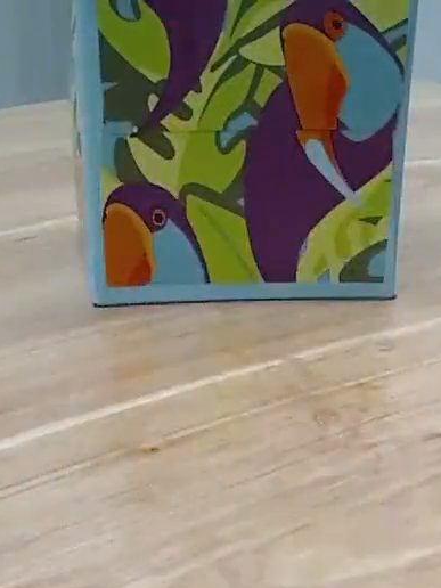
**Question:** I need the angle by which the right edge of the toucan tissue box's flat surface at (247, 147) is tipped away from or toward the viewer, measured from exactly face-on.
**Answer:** 7° away

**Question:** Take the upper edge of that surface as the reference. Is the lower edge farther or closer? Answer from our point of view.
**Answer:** farther

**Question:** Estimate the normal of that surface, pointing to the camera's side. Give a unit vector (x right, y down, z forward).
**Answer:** (0.11, 0.28, -0.95)

